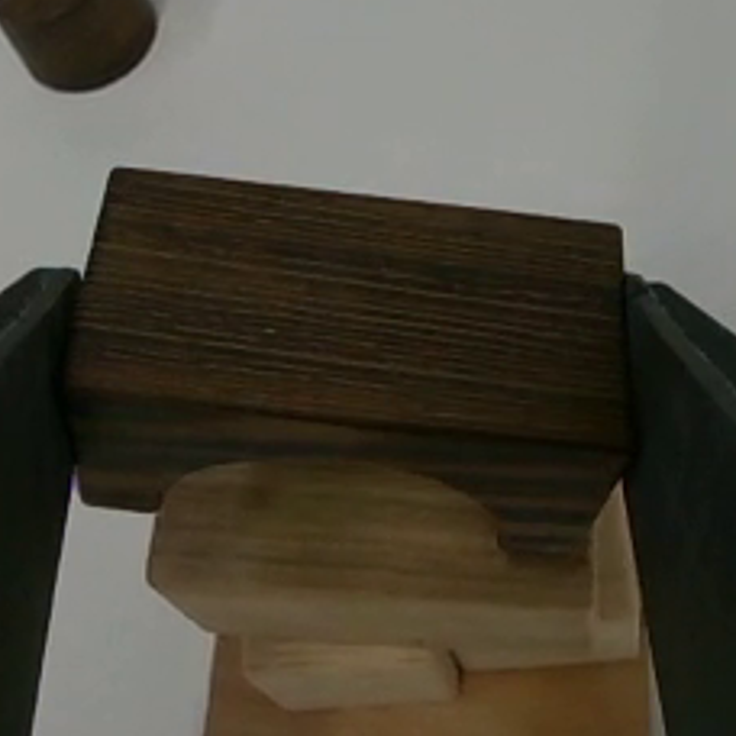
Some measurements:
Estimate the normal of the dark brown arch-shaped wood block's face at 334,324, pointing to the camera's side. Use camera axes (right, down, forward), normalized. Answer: x=0.06, y=-0.41, z=-0.91
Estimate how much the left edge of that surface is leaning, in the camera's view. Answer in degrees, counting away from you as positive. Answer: -2
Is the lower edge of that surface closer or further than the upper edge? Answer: closer
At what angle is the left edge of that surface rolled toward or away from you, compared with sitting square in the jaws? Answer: 3° toward me
